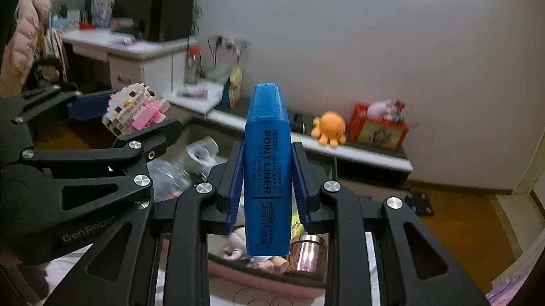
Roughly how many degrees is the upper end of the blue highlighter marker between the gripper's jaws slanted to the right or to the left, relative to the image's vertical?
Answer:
0 deg
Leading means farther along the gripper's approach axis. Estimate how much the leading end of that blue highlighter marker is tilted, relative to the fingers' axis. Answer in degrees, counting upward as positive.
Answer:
48
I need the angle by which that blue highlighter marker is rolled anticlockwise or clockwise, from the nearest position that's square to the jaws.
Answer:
0 deg
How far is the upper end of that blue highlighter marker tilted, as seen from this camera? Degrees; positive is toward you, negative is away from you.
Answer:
-8
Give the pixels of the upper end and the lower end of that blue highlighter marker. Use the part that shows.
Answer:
(268, 82) and (267, 255)
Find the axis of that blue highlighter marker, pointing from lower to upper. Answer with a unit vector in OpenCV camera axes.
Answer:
x=-0.01, y=-0.98, z=0.19
